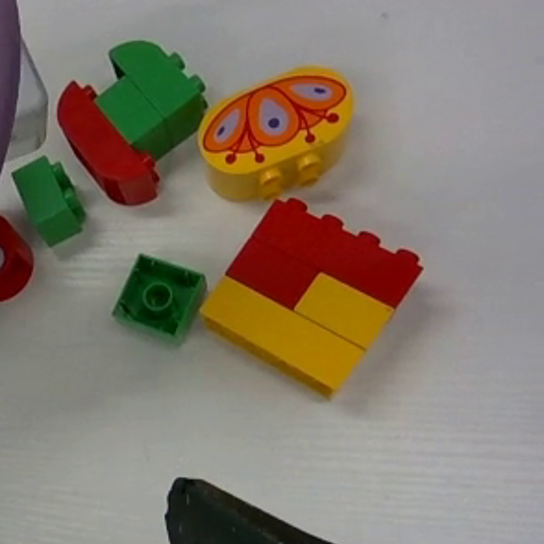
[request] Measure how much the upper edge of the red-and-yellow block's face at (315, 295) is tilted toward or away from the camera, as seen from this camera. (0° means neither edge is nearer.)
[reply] Away by 16 degrees
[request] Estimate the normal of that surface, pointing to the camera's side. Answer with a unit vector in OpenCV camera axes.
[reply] x=-0.01, y=-0.30, z=-0.95
